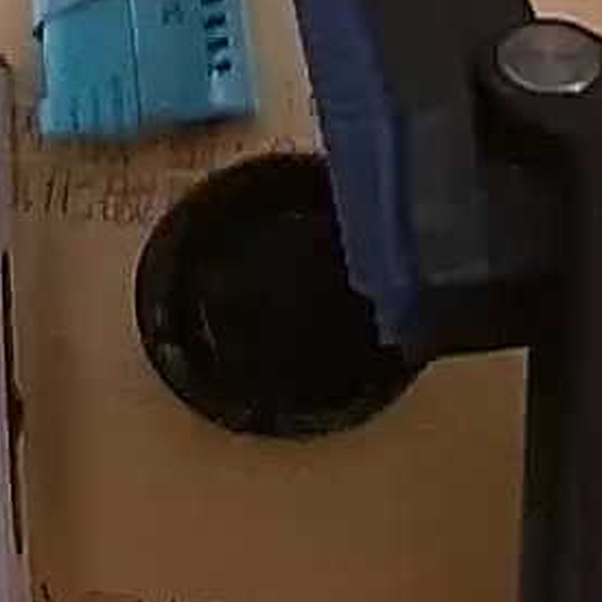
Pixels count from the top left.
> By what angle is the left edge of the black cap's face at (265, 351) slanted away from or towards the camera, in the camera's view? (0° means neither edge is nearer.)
Away by 7°
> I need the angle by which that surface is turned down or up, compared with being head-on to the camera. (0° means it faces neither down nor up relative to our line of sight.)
Down by 3°
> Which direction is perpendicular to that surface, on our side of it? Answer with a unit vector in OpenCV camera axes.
(-0.10, 0.02, -0.99)
